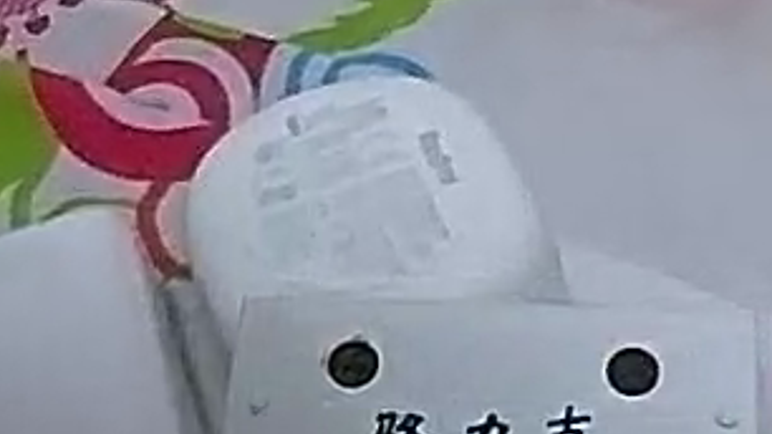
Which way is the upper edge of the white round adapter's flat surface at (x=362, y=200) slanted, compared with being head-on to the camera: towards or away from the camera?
Away from the camera.

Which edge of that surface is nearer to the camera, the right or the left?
The right edge.

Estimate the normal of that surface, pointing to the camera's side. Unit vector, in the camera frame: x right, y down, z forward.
(-0.16, -0.71, -0.69)

